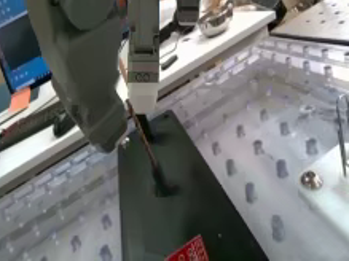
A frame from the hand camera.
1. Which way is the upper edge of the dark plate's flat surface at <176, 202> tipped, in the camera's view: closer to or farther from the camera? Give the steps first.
Normal (right, down, forward): (-0.35, -0.83, -0.44)
Result: farther from the camera
